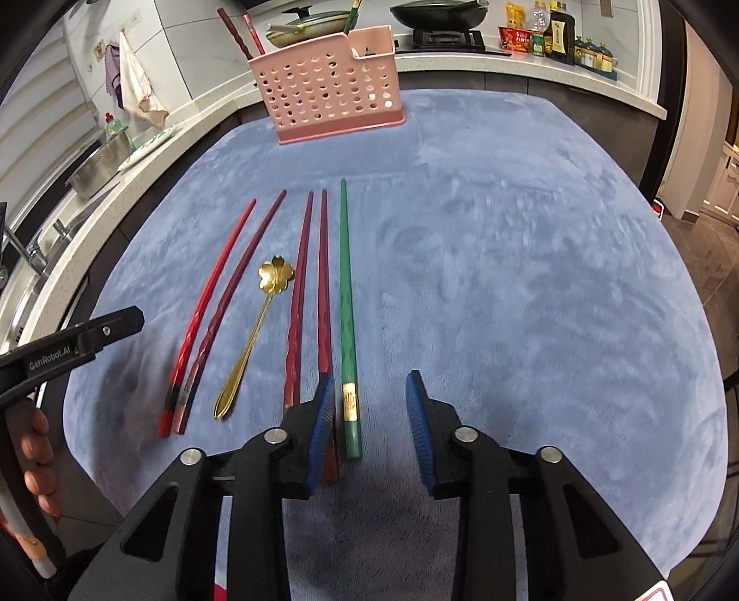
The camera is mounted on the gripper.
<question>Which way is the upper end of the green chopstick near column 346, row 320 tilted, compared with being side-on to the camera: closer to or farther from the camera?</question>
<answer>farther from the camera</answer>
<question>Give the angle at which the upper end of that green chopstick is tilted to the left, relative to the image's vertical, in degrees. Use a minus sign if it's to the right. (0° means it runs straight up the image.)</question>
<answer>2</answer>
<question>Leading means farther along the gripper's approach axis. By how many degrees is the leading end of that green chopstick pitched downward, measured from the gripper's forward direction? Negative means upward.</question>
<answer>-41</answer>
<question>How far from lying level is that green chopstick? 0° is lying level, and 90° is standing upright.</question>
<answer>1 deg</answer>
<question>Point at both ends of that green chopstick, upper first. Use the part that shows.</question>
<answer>column 344, row 179 and column 353, row 460</answer>
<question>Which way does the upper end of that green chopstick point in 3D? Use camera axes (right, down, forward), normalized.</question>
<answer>[-0.07, -0.80, 0.59]</answer>
